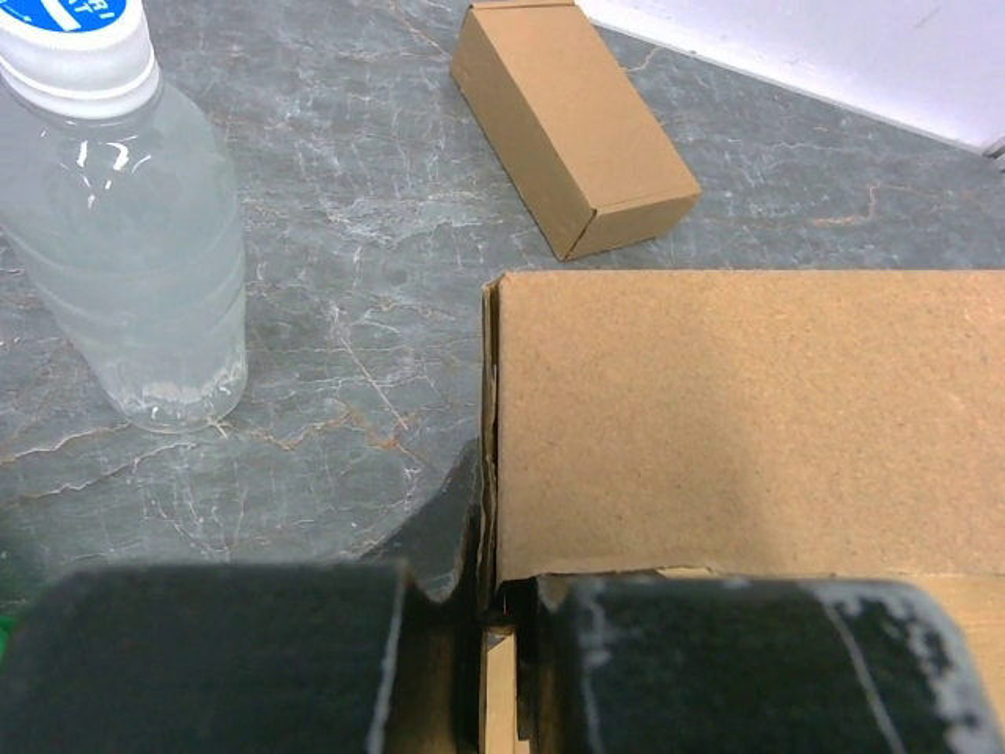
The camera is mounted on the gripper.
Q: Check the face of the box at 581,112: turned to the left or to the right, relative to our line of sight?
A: To the right.
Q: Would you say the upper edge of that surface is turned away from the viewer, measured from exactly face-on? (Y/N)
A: Y
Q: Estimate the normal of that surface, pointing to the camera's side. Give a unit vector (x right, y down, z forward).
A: [0.28, -0.41, -0.87]
